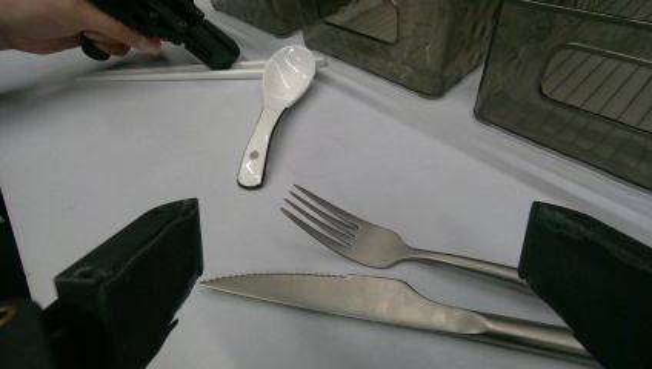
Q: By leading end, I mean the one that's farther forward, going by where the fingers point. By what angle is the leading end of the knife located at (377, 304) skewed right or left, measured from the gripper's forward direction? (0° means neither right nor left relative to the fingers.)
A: 73° left
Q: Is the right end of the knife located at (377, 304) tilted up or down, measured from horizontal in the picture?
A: down
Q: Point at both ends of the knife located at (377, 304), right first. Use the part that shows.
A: (592, 344) and (203, 272)
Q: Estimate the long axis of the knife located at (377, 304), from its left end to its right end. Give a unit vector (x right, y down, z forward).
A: x=0.96, y=0.09, z=-0.27
